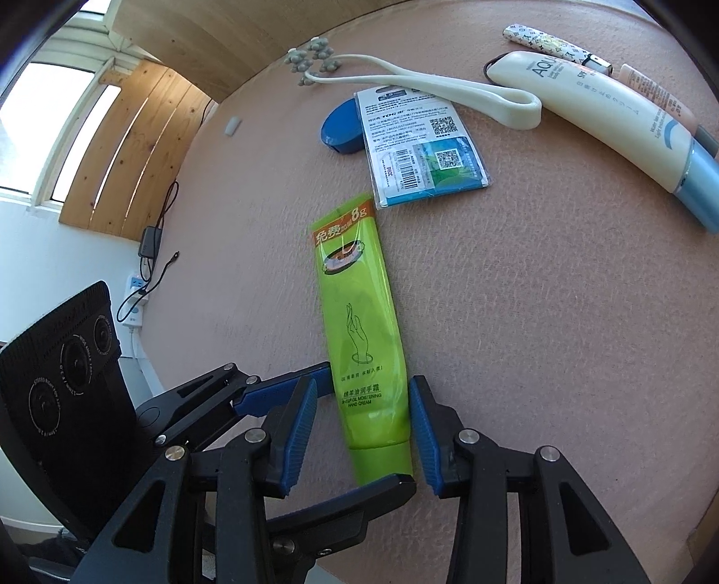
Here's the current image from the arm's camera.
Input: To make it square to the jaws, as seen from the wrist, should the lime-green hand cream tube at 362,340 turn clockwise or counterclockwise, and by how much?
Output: Turn it 13° clockwise
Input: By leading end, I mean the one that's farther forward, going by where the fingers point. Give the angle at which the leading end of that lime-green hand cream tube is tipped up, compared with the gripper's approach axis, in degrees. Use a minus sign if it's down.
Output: 55
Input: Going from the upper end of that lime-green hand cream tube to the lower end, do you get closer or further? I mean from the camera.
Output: Closer
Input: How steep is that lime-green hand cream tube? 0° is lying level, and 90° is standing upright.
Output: 4°
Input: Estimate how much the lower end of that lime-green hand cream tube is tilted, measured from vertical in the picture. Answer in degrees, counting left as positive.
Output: -11
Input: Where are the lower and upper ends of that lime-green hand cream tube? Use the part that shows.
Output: 390,480 and 336,198
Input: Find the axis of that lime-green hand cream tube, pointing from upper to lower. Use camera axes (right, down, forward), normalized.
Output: (0.18, 0.90, -0.40)
